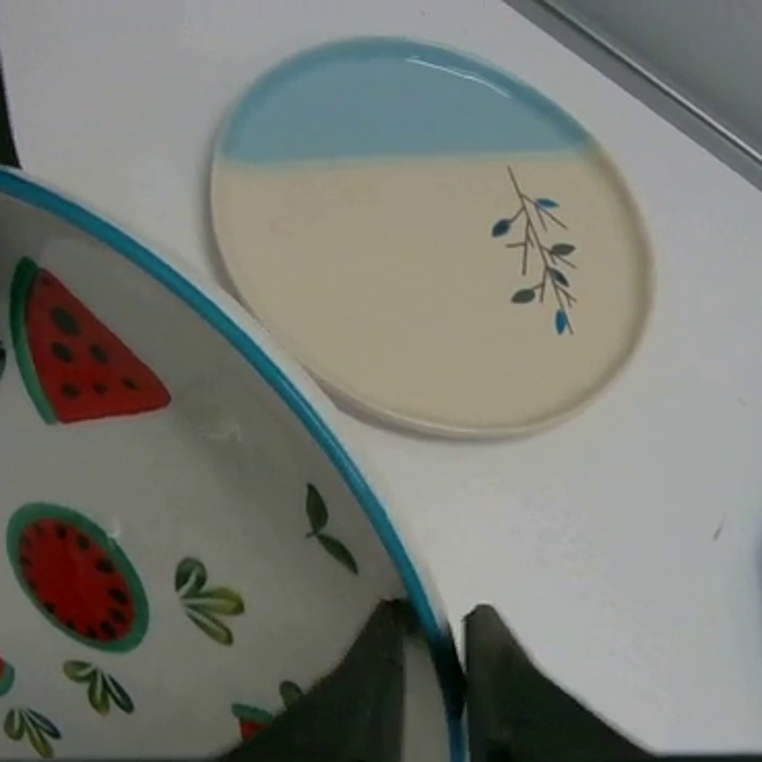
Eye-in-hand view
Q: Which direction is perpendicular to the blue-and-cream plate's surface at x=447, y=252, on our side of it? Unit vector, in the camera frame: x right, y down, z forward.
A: (0.26, -0.46, -0.85)
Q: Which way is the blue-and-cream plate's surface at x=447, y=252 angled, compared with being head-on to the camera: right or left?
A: right
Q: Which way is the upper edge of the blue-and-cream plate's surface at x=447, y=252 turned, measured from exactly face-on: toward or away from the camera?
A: away
